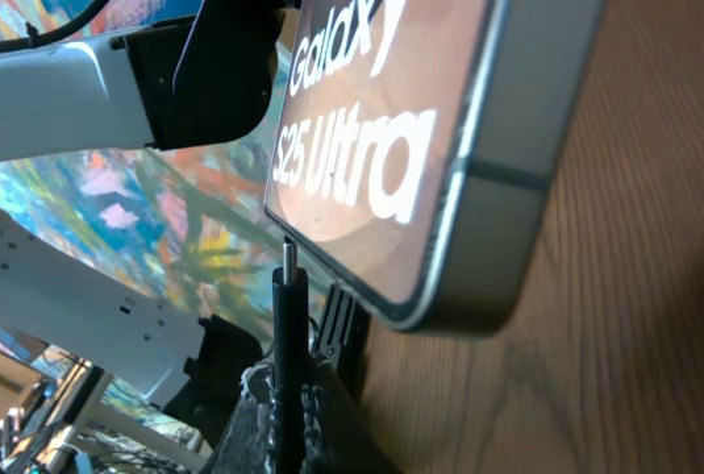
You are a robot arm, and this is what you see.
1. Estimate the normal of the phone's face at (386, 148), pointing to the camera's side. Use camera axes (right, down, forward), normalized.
[-0.90, -0.17, -0.39]
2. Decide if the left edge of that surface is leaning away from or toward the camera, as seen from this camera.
Away from the camera.
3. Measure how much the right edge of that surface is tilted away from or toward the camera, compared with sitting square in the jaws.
73 deg toward the camera.
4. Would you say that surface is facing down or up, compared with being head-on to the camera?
Up.
